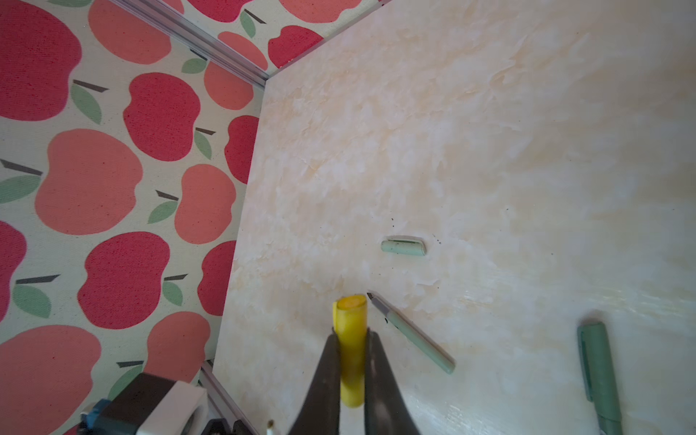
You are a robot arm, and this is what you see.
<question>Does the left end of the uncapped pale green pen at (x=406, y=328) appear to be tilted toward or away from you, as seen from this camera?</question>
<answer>Away.</answer>
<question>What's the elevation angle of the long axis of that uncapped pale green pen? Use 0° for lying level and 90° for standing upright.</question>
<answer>1°.</answer>
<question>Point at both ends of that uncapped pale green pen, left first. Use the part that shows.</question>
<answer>(x=367, y=292) and (x=453, y=371)</answer>
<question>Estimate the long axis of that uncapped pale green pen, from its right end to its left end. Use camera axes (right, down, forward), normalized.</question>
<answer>[-0.63, -0.39, 0.68]</answer>
